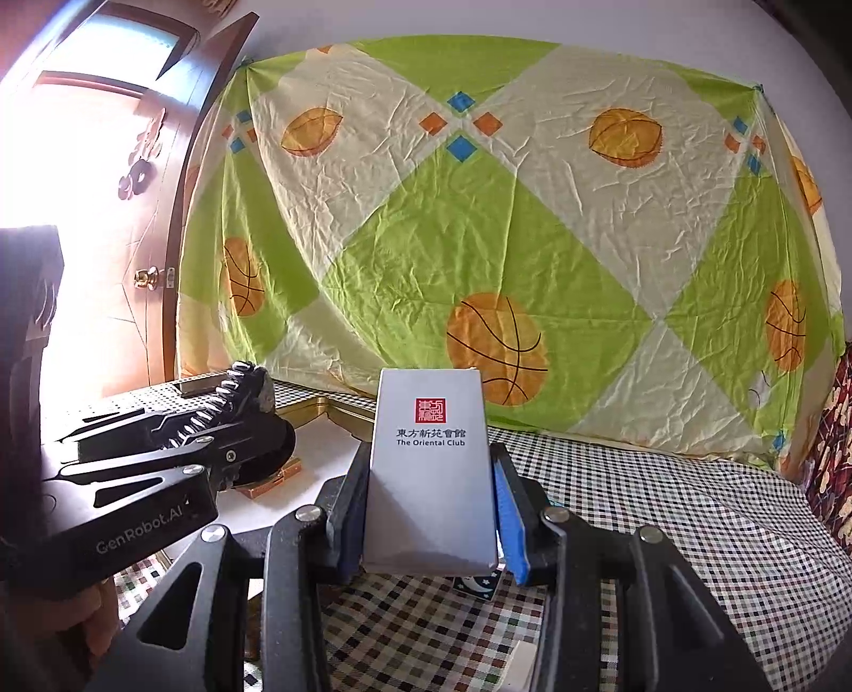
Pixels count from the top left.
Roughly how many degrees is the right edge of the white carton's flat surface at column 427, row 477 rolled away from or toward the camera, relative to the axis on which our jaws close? 0 degrees
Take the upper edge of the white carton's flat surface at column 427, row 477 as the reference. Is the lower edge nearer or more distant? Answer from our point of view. nearer
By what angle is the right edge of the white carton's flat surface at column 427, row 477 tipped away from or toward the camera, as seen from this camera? 0 degrees
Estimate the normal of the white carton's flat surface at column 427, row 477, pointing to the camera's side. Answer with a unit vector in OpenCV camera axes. [0.00, -0.66, -0.75]
